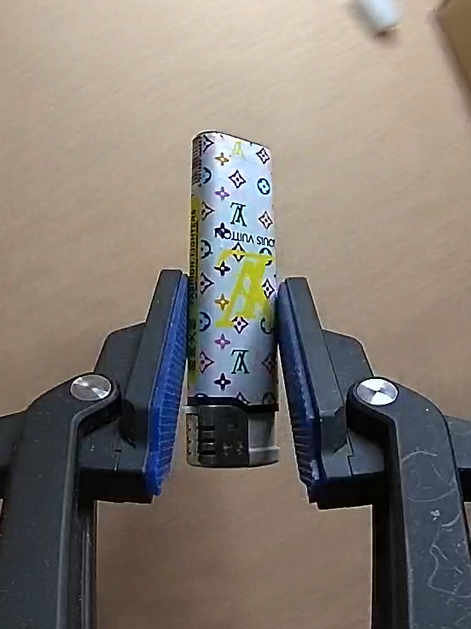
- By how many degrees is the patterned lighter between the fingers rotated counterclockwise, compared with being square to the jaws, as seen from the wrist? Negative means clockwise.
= -2
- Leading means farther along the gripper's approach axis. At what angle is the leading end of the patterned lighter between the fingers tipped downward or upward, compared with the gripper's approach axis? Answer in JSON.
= {"direction": "up", "degrees": 46}
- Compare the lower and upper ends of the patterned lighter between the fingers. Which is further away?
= upper
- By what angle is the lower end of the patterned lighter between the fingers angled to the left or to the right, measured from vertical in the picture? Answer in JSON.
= {"direction": "left", "degrees": 2}
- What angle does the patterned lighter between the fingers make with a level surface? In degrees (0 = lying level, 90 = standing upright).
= 1°
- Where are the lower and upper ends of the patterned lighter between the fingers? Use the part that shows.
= (227, 466) and (236, 131)
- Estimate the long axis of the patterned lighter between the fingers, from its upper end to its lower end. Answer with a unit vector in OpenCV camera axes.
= x=-0.02, y=0.98, z=-0.19
